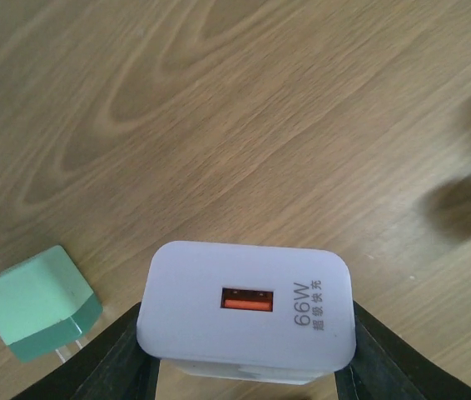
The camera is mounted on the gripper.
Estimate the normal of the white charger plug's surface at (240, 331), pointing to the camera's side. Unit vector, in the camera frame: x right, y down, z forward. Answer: x=-0.07, y=-0.49, z=-0.87
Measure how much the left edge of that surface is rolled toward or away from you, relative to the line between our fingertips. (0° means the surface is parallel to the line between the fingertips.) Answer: 2 degrees away
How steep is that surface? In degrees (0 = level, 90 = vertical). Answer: 44 degrees
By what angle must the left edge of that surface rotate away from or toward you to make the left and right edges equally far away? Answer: turn it 3 degrees toward me
